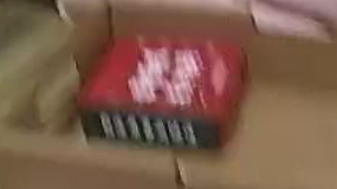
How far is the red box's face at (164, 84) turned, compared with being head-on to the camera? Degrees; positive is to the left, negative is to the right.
7
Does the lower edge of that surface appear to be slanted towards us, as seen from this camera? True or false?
True.
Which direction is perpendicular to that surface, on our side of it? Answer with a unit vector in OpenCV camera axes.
(-0.07, -0.83, -0.55)
